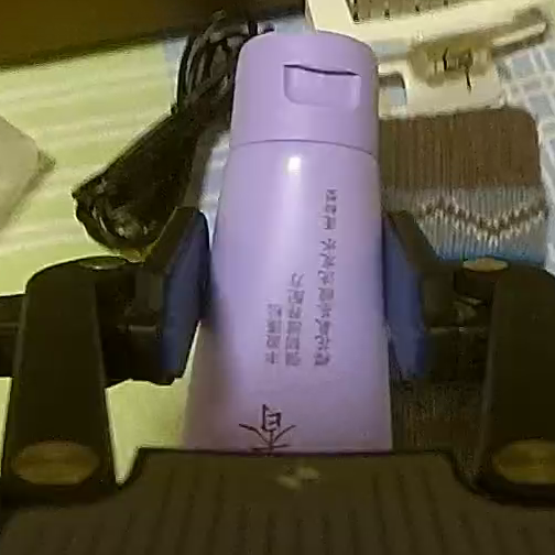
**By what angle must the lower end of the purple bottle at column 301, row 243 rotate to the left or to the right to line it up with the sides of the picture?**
Turn it right by 2°.

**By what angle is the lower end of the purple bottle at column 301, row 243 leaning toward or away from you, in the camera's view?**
Toward by 18°.

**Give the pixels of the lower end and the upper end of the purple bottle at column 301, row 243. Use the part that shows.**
column 293, row 455 and column 308, row 30

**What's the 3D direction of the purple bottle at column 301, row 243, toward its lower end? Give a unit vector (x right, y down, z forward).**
[-0.05, 0.97, -0.25]

